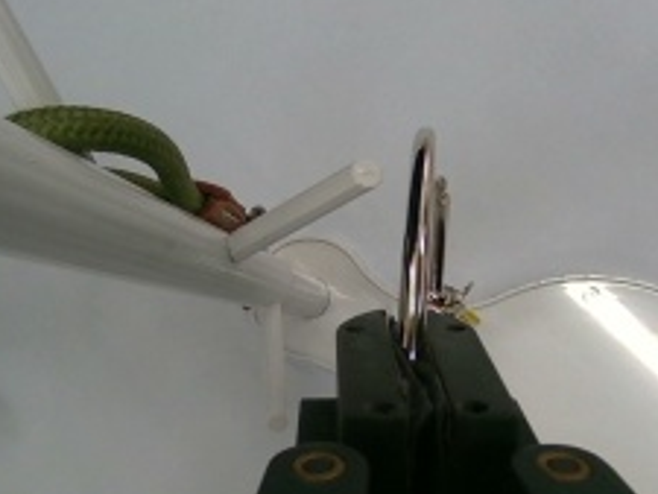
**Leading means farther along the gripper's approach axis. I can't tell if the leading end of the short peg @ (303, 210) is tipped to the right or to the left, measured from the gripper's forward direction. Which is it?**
to the left

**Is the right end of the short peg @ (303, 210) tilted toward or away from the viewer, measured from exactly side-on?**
toward the viewer

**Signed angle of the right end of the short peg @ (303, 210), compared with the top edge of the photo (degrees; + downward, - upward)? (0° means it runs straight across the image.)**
-29

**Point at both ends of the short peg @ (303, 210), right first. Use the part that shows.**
(378, 168) and (228, 252)

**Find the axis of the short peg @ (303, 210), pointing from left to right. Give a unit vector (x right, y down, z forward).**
[0.68, -0.33, -0.66]

